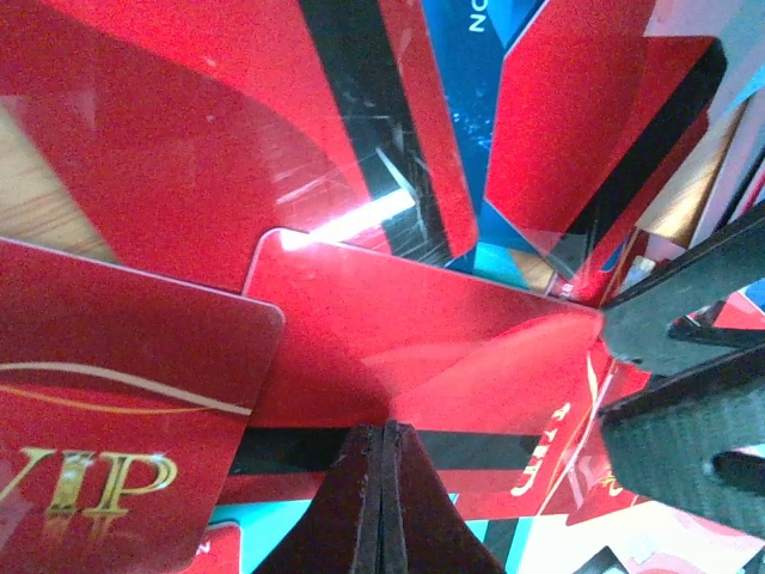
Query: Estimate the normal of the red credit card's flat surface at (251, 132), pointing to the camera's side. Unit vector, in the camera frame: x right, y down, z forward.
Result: [0.41, 0.38, -0.83]
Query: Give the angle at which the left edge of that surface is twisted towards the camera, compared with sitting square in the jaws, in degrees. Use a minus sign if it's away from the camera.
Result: 25
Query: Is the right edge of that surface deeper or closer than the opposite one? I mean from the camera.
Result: deeper
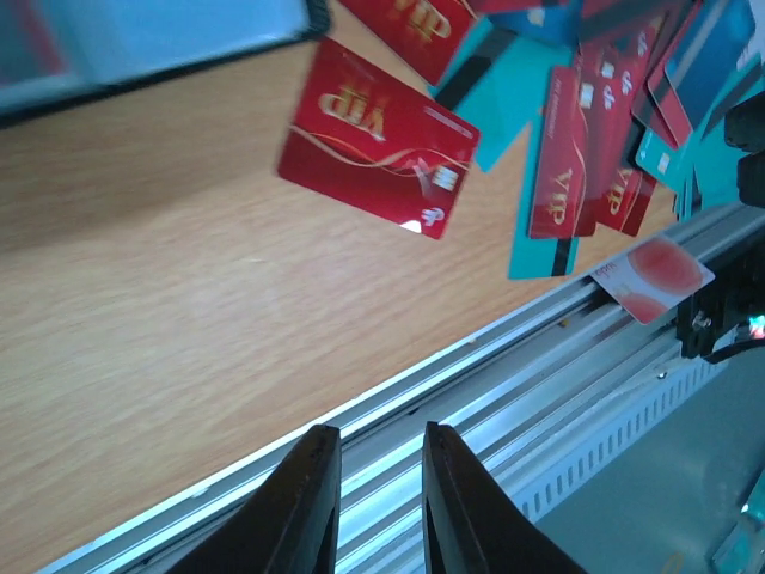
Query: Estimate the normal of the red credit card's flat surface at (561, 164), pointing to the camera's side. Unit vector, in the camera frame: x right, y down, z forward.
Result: [0.50, 0.28, -0.82]
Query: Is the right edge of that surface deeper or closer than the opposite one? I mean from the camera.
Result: deeper
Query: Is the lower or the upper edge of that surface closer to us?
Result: upper
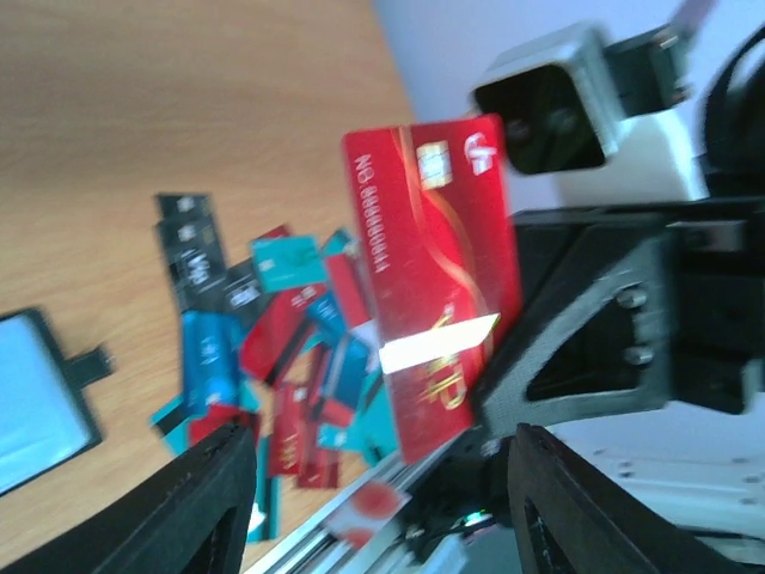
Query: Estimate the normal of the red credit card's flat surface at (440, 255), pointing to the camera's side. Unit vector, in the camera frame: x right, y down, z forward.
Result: [0.56, 0.08, -0.83]
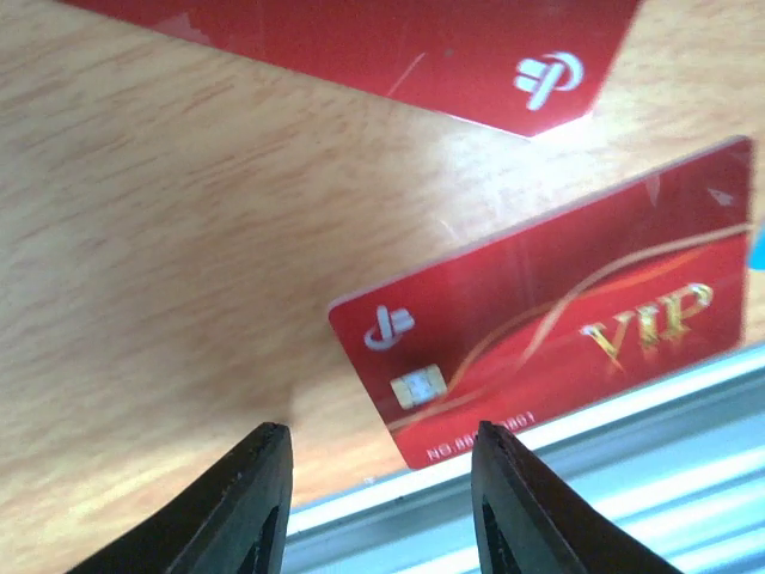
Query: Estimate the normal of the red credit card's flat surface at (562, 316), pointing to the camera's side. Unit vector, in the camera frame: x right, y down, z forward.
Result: [0.15, 0.49, -0.86]
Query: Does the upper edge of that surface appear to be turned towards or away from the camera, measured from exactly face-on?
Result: towards
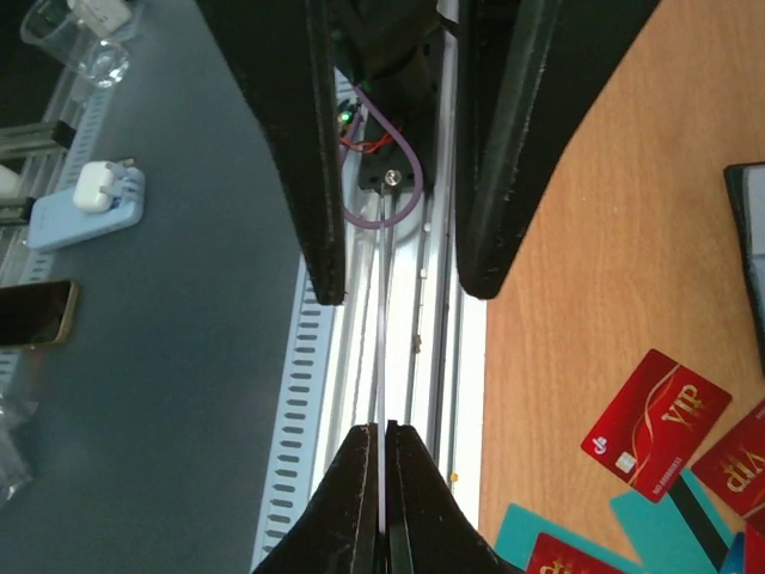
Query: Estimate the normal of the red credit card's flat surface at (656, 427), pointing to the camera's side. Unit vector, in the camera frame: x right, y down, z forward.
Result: [-0.32, -0.34, -0.88]
